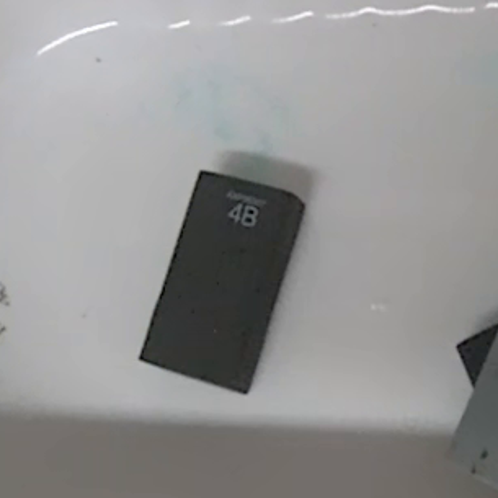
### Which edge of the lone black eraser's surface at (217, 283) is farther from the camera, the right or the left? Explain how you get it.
Normal (right, down, forward): [-0.33, -0.26, -0.91]
Result: left

